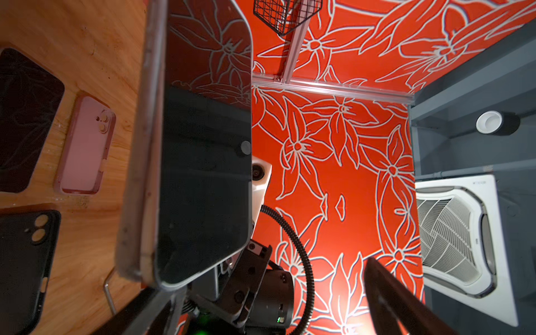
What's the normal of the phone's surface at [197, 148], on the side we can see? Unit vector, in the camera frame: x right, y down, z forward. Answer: x=0.89, y=-0.03, z=-0.45
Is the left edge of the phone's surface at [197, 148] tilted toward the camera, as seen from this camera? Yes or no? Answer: yes
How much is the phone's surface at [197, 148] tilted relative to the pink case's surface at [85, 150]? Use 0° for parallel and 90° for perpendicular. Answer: 32°
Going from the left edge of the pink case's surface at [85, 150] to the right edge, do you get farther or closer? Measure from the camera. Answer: farther
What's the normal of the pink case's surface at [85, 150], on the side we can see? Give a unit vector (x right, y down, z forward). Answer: x=0.99, y=0.08, z=0.08
